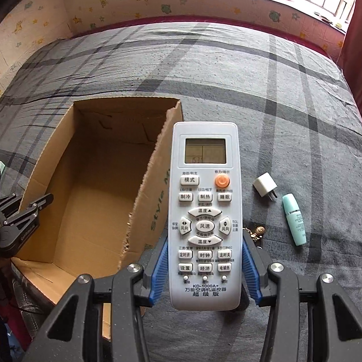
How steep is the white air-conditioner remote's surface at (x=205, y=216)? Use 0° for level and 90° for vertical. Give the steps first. Normal (right, down, forward): (-0.13, -0.25, -0.96)
Up: (-0.10, -0.38, -0.92)
Result: 8 degrees
